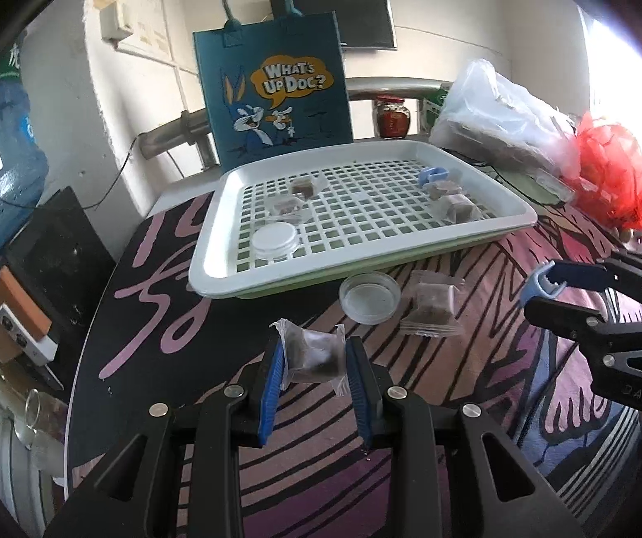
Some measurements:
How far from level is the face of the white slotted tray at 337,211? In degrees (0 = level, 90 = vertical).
0°

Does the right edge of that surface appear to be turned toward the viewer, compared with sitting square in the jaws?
yes

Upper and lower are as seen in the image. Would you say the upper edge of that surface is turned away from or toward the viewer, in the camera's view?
away

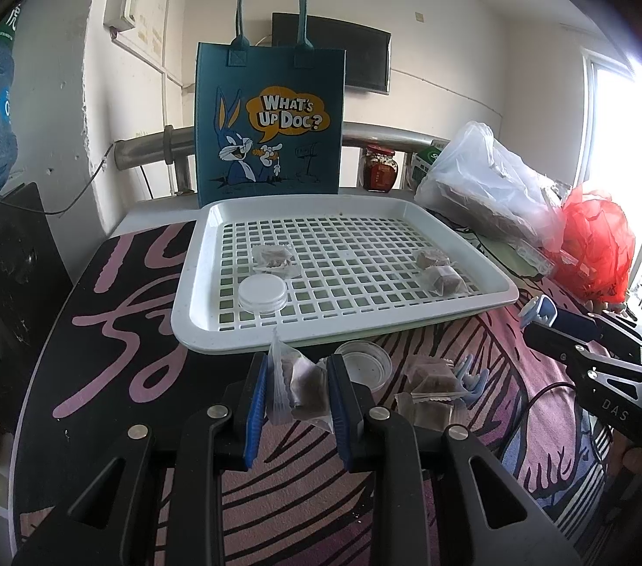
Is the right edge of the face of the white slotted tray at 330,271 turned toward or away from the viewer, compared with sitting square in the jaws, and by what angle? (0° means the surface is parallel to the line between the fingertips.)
1° away

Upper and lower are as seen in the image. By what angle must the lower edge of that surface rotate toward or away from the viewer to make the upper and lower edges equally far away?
turn it 57° away from the viewer

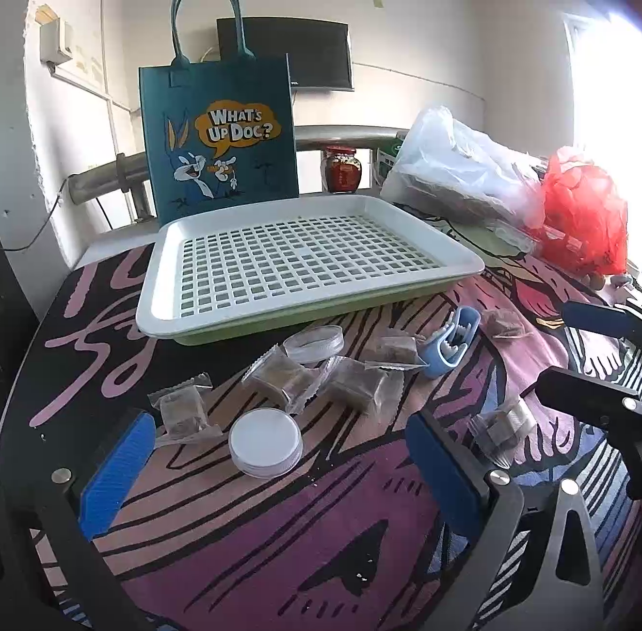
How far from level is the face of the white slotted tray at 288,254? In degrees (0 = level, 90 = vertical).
0°

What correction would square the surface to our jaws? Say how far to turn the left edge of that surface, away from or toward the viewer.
turn it 5° toward the viewer

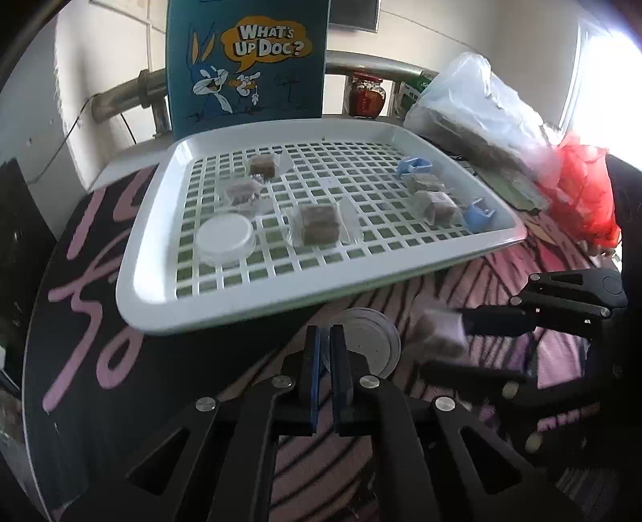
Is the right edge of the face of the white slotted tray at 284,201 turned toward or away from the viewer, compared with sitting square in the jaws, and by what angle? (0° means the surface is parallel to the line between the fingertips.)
4° away

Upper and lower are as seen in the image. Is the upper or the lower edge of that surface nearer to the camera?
lower

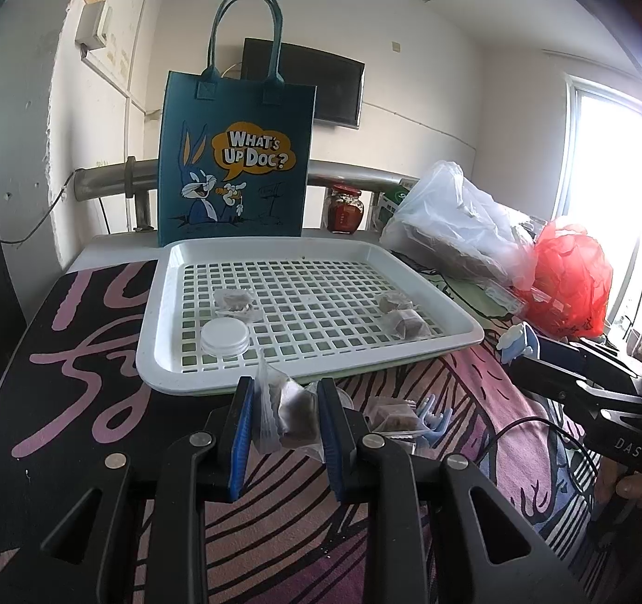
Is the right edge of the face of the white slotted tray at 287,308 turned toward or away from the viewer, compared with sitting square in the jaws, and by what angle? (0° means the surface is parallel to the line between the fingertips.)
5° away

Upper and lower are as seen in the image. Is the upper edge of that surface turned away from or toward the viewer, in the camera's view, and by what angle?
58° away

